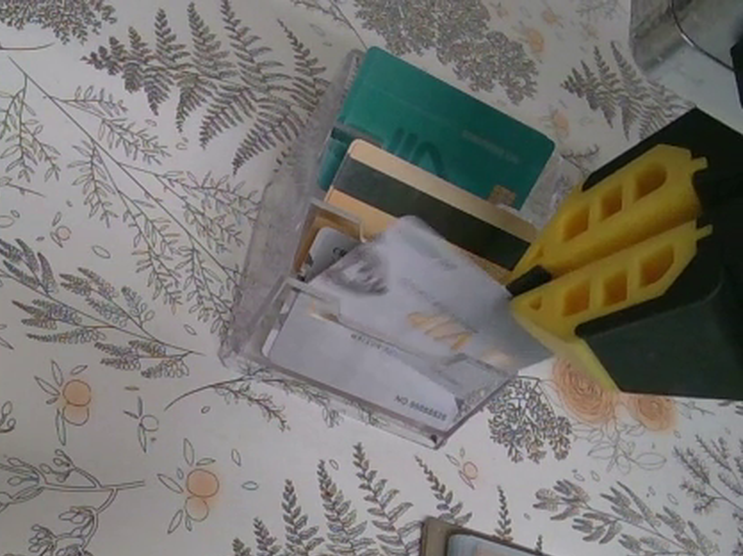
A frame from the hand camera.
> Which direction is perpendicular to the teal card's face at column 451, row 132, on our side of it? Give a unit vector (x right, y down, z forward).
(0.34, 0.15, -0.93)
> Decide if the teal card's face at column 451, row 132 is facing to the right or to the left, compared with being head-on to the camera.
right
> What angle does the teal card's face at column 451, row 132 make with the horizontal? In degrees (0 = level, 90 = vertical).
39 degrees
